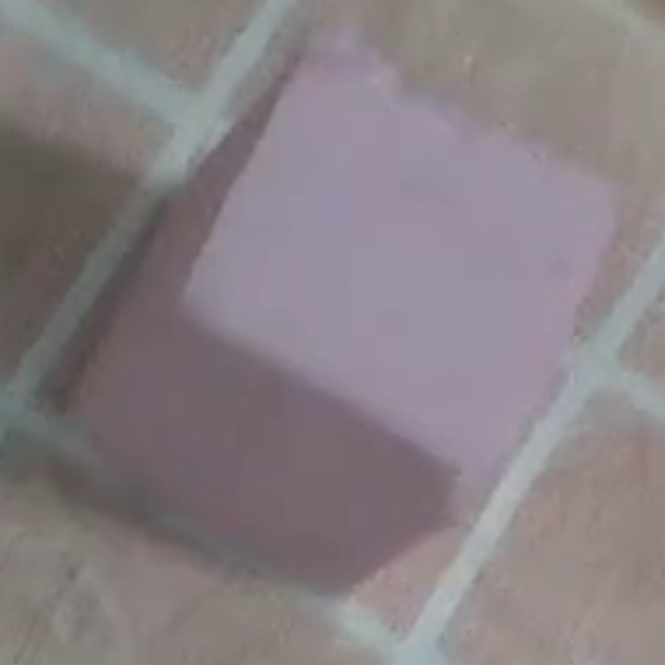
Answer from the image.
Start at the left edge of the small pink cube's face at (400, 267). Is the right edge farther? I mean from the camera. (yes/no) Yes
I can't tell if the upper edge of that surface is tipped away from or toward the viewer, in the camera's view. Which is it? Away
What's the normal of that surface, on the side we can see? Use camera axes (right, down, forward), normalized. [0.38, -0.42, -0.82]
